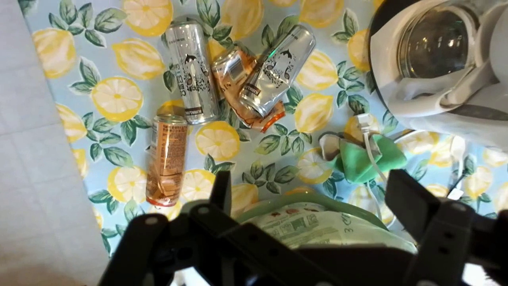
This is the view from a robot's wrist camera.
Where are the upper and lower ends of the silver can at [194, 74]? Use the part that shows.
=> [180, 22] and [206, 122]
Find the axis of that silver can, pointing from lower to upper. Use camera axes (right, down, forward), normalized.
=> x=-0.21, y=-0.95, z=-0.25
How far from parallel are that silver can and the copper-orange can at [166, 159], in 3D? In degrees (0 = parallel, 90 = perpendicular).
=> 23 degrees.
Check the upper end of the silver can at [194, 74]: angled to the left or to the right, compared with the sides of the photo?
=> Left.
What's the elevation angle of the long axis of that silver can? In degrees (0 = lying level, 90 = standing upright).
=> 0 degrees.
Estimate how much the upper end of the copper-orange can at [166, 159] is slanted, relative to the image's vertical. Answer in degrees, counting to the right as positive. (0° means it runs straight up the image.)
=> 6
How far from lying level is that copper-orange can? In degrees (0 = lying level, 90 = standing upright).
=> 6 degrees.
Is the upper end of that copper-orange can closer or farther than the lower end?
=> Closer.
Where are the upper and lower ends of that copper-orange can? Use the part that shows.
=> [171, 114] and [161, 206]
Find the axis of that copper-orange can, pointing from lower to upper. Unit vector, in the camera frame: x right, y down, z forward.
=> x=0.19, y=-0.94, z=-0.30
